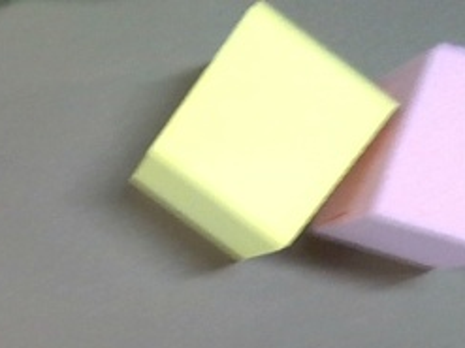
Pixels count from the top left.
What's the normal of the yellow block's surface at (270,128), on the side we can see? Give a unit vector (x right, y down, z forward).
[0.23, -0.17, -0.96]
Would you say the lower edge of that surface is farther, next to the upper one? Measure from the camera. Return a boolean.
false
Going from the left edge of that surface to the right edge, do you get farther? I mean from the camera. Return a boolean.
true
